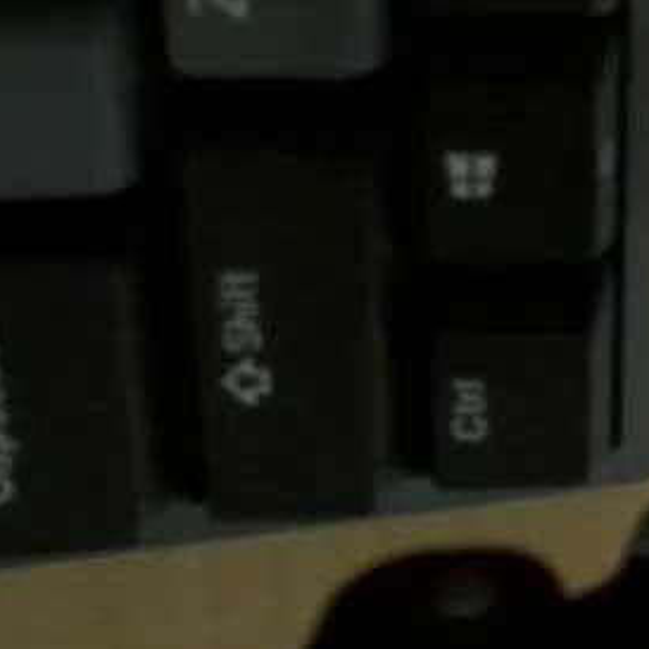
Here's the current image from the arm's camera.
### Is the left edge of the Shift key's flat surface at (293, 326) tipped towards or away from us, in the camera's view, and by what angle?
away from us by 3 degrees

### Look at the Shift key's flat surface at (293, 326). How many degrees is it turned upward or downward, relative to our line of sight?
downward by 29 degrees

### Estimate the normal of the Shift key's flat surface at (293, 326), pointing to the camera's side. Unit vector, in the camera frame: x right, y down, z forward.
(-0.03, 0.48, -0.88)

